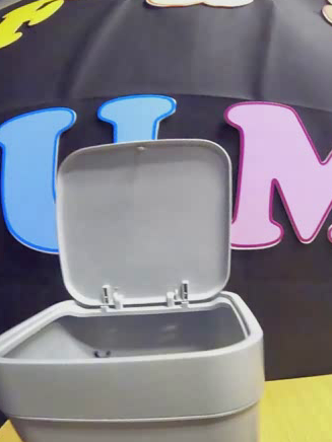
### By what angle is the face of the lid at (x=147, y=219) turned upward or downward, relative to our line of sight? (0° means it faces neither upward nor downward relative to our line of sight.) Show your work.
Normal (right, down, forward): x=-0.05, y=0.04, z=-1.00
Result: Downward by 2°

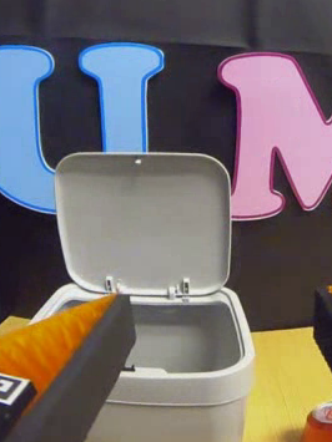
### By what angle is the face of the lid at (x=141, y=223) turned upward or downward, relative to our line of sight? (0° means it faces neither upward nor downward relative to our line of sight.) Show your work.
Normal (right, down, forward): x=-0.02, y=0.39, z=-0.92
Result: Downward by 23°

